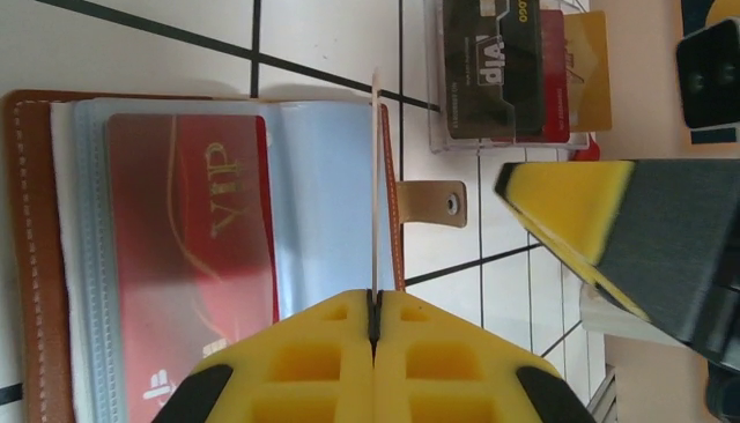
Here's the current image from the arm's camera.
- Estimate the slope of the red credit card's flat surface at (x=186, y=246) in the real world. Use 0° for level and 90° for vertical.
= 2°.
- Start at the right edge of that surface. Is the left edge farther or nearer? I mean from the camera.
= Nearer.
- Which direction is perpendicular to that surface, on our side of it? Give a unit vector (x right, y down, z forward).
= (0.77, 0.04, -0.63)
